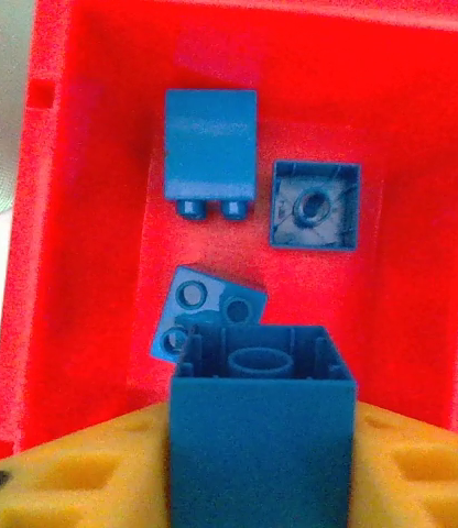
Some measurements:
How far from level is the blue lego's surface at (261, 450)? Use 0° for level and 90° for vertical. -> 6 deg
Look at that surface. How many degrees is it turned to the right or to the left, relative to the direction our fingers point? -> 2 deg to the right
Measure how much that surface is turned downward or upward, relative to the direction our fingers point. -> 19 deg upward
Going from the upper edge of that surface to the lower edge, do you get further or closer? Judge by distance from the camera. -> further
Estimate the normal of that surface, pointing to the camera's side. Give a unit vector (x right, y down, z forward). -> x=-0.03, y=0.12, z=-0.99
